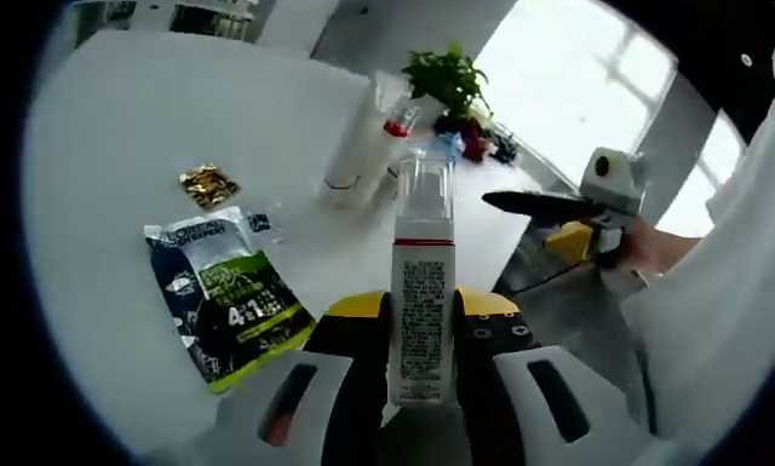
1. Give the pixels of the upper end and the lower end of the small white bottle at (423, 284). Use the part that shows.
(426, 159) and (418, 406)
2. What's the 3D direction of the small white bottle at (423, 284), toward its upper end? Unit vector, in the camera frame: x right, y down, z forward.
(0.05, -0.99, 0.10)
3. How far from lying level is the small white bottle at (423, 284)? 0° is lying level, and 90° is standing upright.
39°
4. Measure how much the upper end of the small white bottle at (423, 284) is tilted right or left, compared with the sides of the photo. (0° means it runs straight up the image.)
2° right
